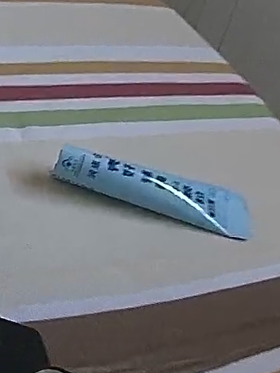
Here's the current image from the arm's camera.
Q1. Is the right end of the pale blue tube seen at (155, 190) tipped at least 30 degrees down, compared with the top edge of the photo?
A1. nope

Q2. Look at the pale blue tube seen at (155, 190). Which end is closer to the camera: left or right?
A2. the left end

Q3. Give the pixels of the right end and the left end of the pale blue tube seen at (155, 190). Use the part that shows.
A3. (253, 221) and (55, 159)

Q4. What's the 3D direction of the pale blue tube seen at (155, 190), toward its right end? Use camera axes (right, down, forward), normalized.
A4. [0.90, 0.27, 0.34]

